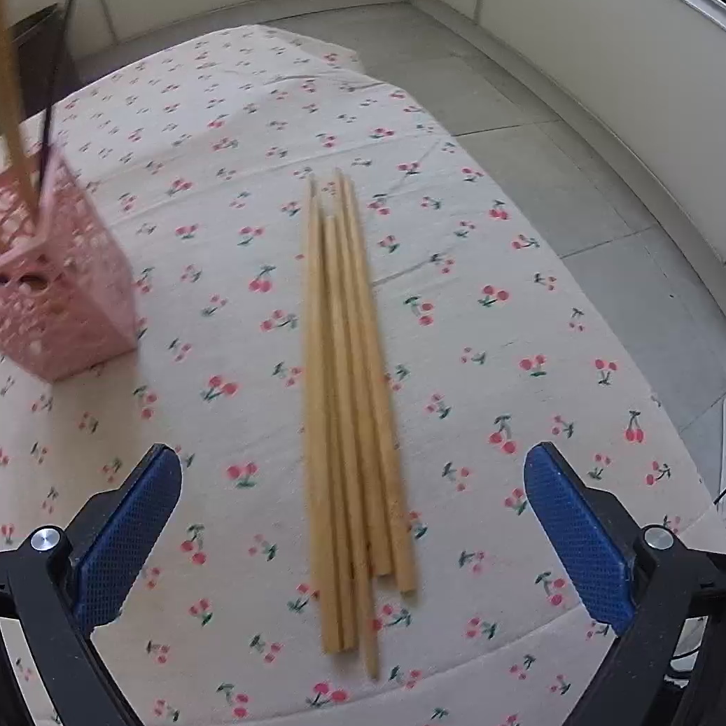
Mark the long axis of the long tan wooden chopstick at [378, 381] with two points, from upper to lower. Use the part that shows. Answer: [346, 169] and [408, 592]
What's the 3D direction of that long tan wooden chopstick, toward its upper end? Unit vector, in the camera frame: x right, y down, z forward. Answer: [-0.12, -0.91, 0.40]
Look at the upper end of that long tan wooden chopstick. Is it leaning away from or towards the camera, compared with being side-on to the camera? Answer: away from the camera
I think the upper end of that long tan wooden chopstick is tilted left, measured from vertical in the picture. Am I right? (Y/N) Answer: Y
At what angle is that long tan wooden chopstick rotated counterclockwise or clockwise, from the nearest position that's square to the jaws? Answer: counterclockwise by 9 degrees
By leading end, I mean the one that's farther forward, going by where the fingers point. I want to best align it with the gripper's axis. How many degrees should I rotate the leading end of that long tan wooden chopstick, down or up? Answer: turn it down by 46 degrees
